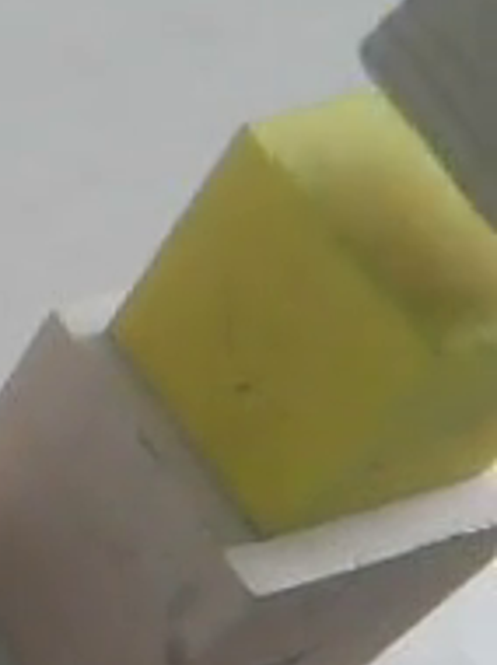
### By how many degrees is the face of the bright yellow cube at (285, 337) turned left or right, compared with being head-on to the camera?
left by 46 deg

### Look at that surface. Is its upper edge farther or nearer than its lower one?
nearer

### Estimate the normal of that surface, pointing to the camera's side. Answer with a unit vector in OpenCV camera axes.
[-0.72, 0.20, -0.66]

